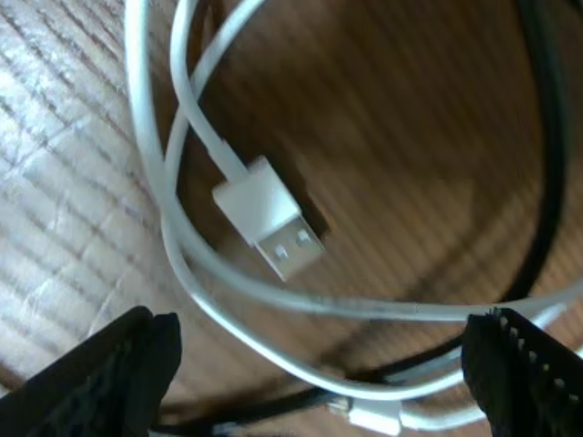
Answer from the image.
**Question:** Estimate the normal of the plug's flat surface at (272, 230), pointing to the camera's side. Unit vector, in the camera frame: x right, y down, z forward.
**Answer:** x=0.09, y=0.49, z=-0.87

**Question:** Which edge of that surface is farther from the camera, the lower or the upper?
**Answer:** the lower edge

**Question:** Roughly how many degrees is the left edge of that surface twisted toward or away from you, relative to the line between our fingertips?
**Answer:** toward me by 9 degrees

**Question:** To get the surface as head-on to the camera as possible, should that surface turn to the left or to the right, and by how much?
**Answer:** turn it to the left by 4 degrees

